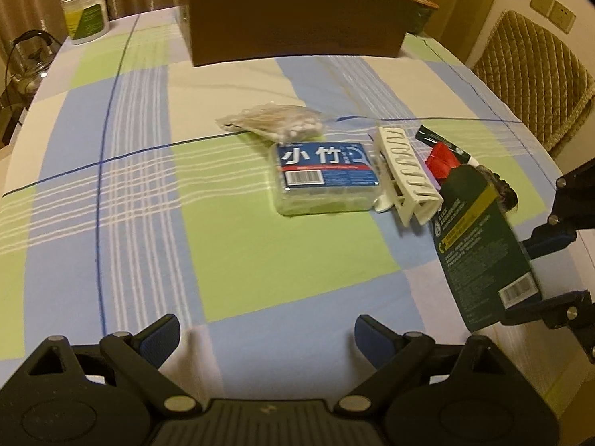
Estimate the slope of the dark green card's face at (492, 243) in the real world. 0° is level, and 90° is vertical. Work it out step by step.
Normal (right, down, forward): (-0.99, 0.13, -0.08)
Up: (0.16, -0.52, -0.84)
Result: 81 degrees
